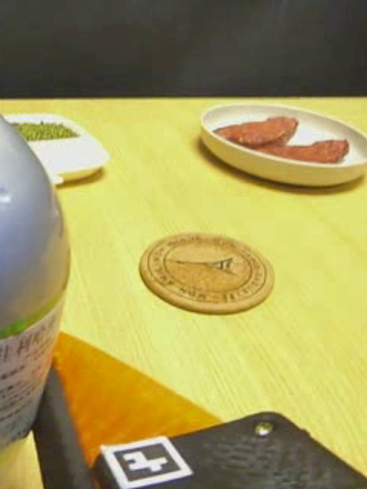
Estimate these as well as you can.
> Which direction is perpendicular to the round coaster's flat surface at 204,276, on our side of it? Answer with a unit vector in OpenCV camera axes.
(0.21, -0.77, -0.60)
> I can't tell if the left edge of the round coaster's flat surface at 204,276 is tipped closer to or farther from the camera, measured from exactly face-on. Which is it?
closer
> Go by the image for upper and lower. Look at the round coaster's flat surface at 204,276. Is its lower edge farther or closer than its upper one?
closer
